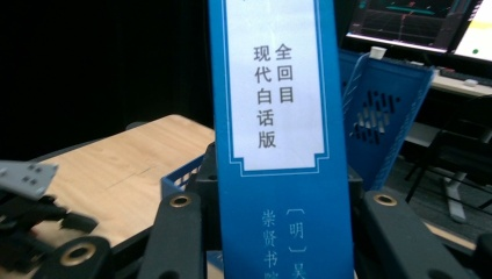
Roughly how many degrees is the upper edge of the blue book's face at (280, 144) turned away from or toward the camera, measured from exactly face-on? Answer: 0 degrees
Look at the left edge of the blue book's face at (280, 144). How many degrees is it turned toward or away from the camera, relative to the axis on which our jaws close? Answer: 4 degrees away from the camera
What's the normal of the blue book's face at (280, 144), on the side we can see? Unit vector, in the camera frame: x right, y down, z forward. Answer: (-0.06, -0.02, -1.00)
